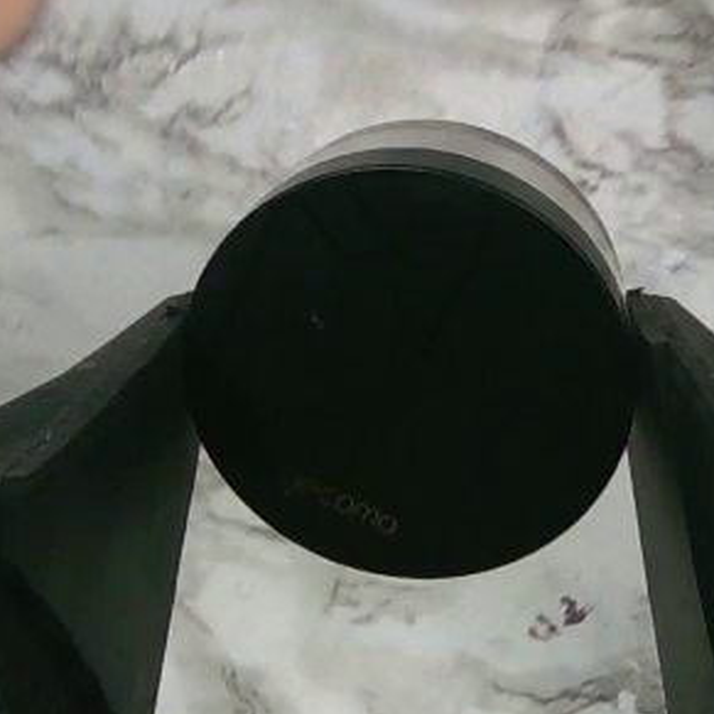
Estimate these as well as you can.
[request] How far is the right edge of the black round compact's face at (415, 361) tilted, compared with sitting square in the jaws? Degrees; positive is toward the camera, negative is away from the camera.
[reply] 4
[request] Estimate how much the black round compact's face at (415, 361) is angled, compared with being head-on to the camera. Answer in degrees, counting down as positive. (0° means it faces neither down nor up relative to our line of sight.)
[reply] 22
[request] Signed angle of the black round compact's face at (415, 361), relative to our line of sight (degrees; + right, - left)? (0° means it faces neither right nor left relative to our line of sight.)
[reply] -8
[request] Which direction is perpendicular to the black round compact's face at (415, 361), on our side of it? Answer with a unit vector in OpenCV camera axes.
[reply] x=-0.19, y=0.37, z=-0.91
